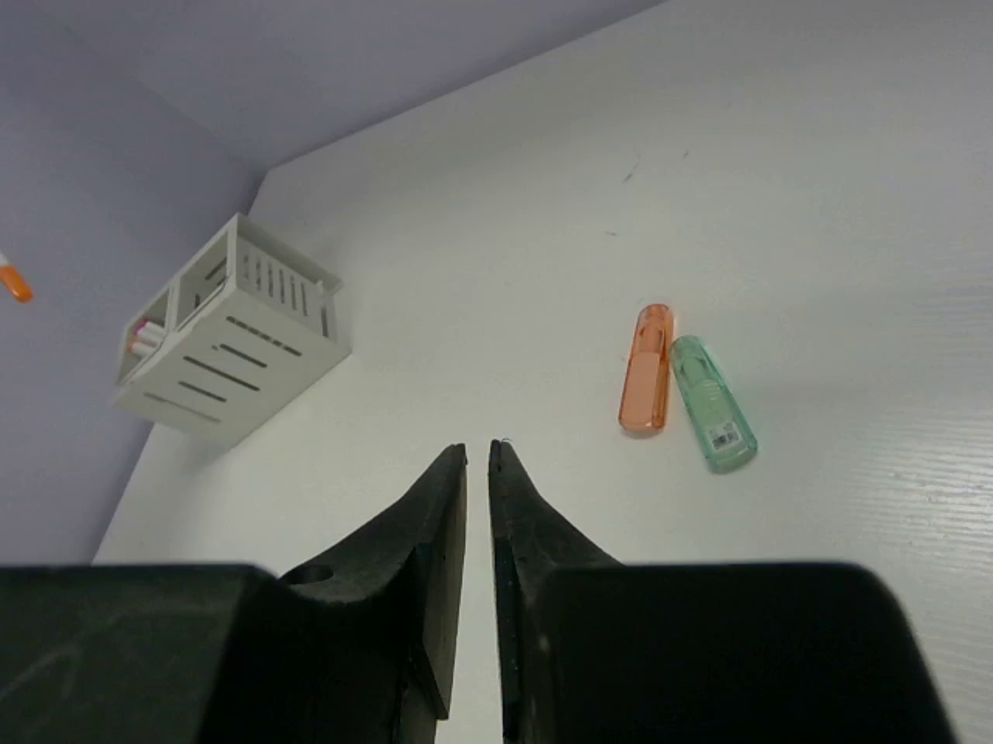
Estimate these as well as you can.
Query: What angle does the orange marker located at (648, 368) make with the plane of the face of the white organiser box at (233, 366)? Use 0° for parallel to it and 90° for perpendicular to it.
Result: 58 deg
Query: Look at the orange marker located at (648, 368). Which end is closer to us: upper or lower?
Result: the lower end
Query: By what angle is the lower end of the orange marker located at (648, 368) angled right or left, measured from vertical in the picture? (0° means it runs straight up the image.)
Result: 8 deg left
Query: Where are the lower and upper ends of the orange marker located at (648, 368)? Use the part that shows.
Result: (639, 432) and (657, 304)
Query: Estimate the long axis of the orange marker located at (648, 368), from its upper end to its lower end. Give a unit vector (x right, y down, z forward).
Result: (-0.21, 0.90, -0.37)
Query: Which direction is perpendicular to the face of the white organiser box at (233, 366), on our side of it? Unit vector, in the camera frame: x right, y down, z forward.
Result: (0.23, 0.73, -0.65)
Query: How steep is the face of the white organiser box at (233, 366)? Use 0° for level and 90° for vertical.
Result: 90 deg
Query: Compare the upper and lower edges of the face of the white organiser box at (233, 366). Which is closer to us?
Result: the upper edge
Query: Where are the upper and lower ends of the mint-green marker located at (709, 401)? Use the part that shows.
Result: (678, 338) and (740, 467)
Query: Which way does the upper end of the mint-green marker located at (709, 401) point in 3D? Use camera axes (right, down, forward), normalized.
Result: (-0.16, -0.76, 0.63)
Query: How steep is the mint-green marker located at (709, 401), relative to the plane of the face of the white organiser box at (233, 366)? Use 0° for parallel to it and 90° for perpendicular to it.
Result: 86 deg
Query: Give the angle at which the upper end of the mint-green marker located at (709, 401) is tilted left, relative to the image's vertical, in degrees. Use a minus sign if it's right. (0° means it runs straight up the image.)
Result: 26
